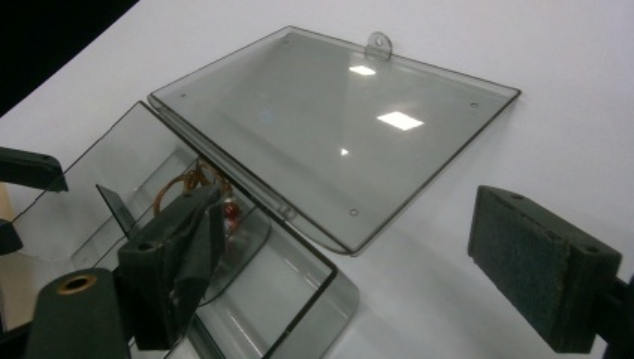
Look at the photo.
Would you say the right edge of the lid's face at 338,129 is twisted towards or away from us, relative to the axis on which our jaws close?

Towards us

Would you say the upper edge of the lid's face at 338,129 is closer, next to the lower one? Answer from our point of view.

No

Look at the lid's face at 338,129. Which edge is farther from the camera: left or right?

The left edge

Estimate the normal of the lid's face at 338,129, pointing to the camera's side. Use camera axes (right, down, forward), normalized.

x=-0.36, y=-0.48, z=-0.80

